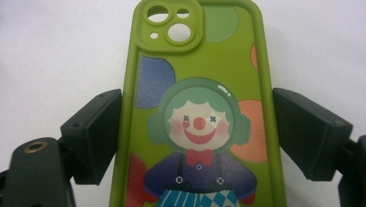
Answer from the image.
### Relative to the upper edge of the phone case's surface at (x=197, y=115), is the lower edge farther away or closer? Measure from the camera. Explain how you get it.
Normal (right, down, forward): (-0.01, -0.32, -0.95)
Result: Closer

